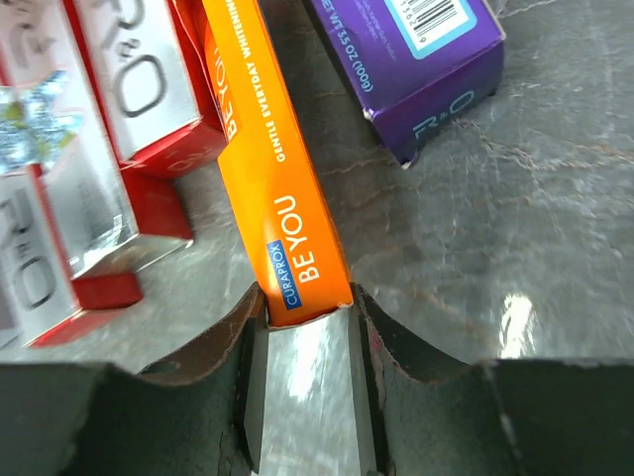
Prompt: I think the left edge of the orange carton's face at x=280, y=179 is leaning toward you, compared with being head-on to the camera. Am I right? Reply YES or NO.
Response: NO

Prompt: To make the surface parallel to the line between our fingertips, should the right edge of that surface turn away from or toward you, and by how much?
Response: Turn it 7° away from me

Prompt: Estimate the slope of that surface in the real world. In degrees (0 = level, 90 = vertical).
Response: 14°

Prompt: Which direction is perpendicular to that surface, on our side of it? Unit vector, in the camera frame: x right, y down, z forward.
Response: x=-0.12, y=-0.04, z=-0.99

